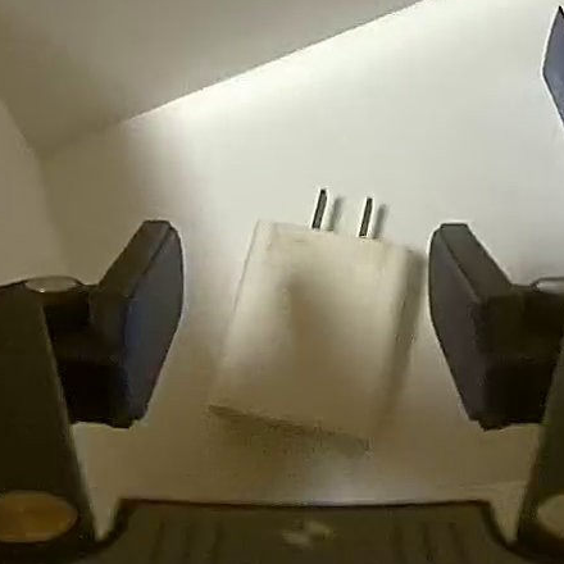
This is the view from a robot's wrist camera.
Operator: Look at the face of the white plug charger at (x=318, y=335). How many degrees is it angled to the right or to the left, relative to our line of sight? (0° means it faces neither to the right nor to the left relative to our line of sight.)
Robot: Left by 1 degree
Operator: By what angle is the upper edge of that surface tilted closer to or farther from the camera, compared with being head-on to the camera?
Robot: Farther by 15 degrees
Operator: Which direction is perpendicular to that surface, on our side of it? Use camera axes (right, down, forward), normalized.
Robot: x=-0.05, y=-0.31, z=-0.95
